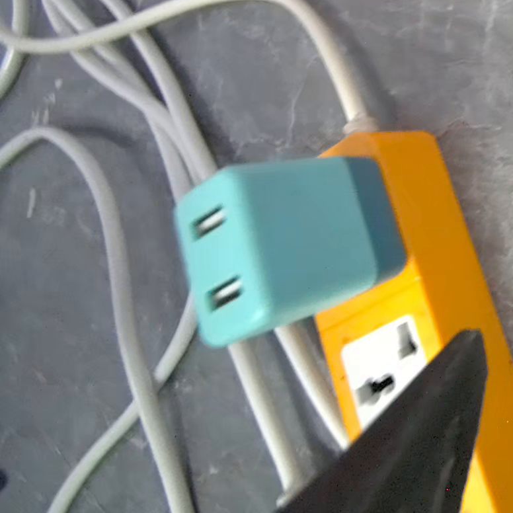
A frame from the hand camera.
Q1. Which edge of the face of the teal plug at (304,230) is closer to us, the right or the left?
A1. Left.

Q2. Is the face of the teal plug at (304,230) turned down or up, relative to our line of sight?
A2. Up.

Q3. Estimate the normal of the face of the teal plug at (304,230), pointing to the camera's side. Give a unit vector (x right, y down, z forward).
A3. x=0.45, y=-0.28, z=-0.85

